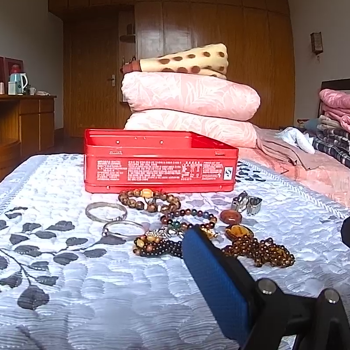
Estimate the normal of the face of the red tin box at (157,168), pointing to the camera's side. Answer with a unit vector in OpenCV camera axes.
x=0.32, y=0.26, z=-0.91
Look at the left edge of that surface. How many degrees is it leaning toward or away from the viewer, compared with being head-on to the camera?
15° toward the viewer
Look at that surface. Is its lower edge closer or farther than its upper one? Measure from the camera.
farther
